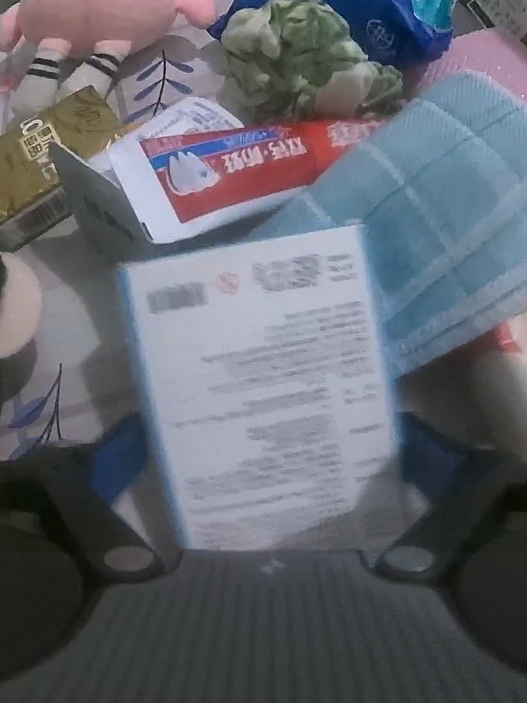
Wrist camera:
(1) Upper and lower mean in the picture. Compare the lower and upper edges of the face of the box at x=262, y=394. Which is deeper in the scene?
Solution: lower
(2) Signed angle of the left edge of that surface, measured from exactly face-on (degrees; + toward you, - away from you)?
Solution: 2
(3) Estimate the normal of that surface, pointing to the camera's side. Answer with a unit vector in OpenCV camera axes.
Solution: (0.04, 0.09, -0.99)
